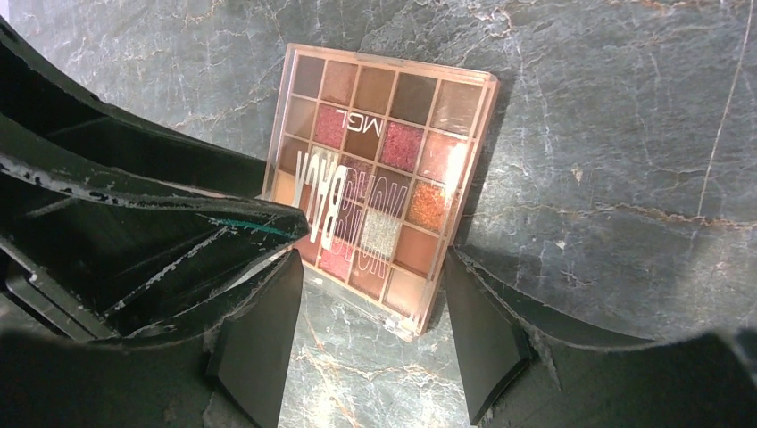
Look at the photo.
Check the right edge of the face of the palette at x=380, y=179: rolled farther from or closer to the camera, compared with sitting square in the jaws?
closer
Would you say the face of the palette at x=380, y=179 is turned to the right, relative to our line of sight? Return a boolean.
false
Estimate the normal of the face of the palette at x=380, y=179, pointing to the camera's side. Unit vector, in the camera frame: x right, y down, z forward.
x=-0.57, y=0.06, z=-0.82
